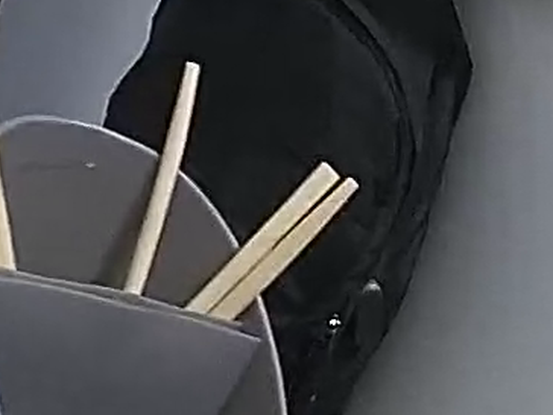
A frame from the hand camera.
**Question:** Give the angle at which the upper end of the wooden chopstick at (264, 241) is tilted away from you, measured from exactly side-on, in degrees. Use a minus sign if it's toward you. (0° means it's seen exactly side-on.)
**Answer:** 3

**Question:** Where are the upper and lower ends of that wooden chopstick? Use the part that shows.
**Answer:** (332, 168) and (193, 314)

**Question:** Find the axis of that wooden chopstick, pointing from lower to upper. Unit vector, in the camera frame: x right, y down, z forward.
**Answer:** (0.71, -0.70, 0.08)

